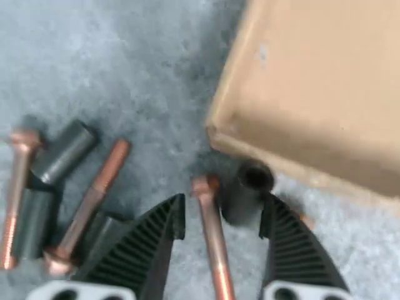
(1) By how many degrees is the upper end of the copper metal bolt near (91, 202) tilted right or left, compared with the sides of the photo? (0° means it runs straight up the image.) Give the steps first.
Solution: Ends: upper (125, 140); lower (51, 274)
Result: Right by 29 degrees.
